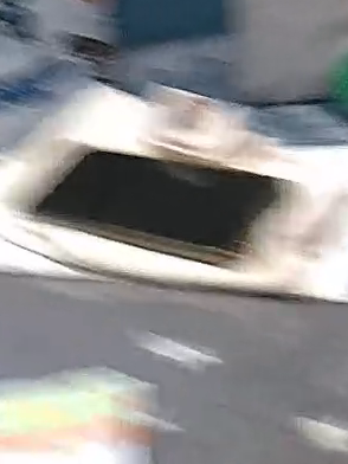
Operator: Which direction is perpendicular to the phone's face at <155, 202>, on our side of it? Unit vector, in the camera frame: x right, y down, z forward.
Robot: x=-0.17, y=-0.79, z=-0.59
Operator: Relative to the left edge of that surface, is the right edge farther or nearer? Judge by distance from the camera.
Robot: Nearer
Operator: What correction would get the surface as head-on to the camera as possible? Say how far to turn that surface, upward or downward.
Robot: Turn it downward by 55 deg
